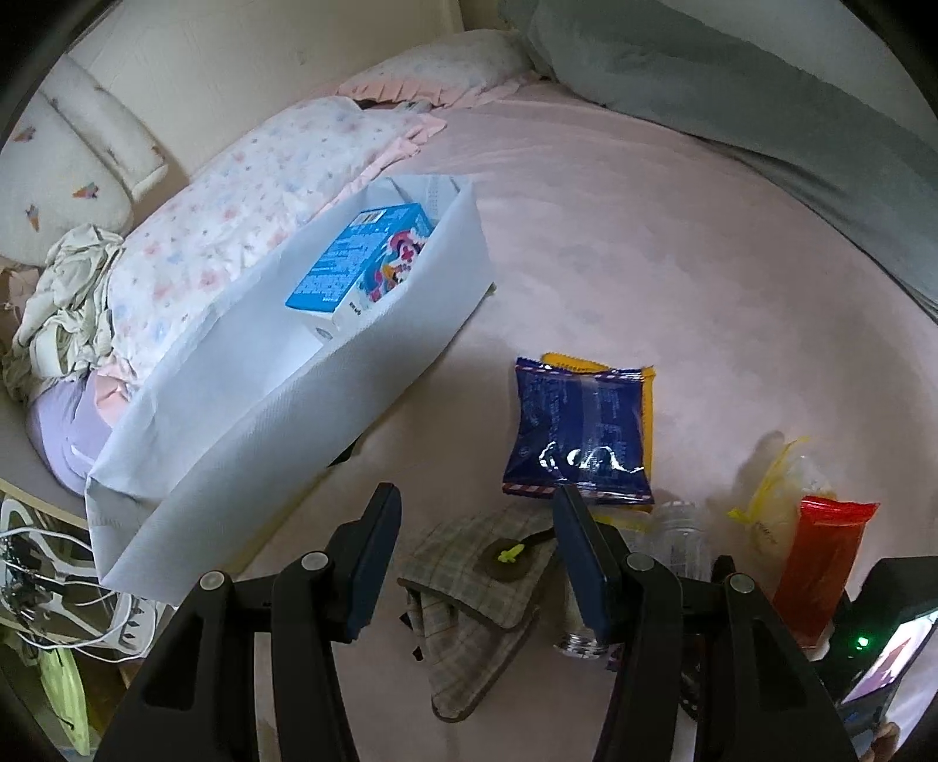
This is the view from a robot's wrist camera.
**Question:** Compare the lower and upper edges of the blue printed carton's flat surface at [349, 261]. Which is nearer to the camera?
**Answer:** the lower edge

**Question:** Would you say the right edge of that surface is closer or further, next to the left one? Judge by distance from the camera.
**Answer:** closer

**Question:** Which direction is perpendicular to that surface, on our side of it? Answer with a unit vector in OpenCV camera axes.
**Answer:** [-0.29, -0.49, -0.82]

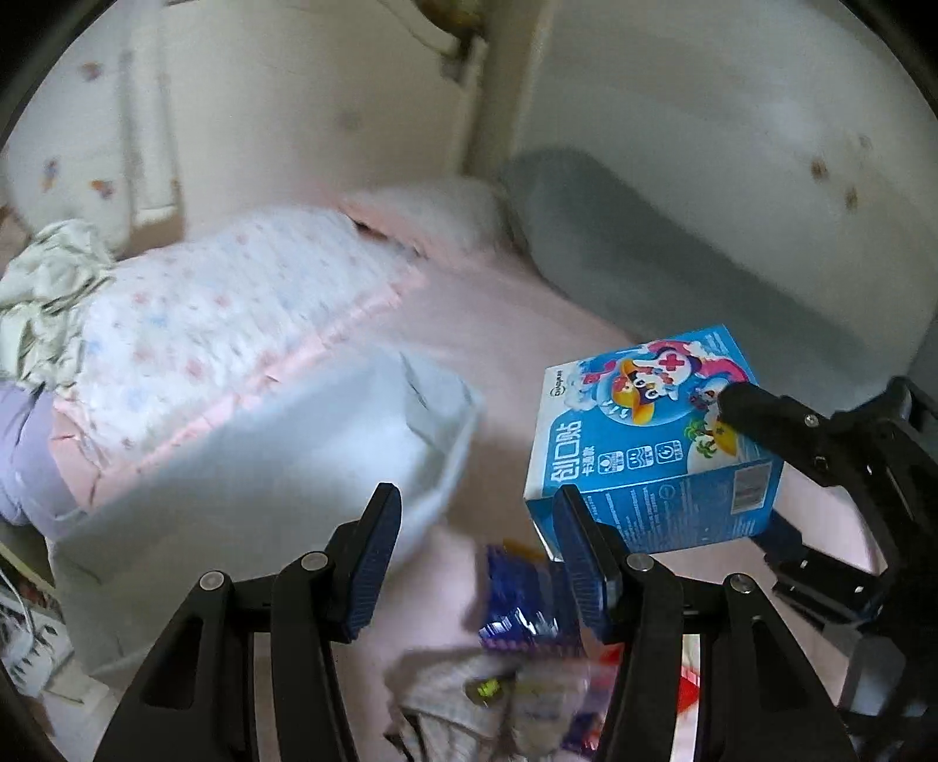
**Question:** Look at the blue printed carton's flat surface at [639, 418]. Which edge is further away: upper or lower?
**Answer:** the upper edge

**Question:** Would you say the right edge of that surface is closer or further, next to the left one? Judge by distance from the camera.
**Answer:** closer

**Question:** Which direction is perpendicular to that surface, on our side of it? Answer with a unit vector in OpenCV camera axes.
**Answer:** [-0.46, -0.72, -0.52]

